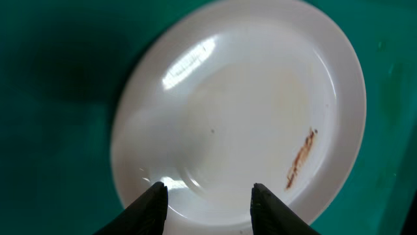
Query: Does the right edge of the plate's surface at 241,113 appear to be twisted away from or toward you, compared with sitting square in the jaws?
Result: Away
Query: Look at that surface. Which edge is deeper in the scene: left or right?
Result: Right
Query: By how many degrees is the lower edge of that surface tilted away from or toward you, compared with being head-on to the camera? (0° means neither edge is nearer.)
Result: 16° away
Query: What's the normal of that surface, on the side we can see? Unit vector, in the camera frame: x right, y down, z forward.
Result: (0.31, 0.26, -0.92)
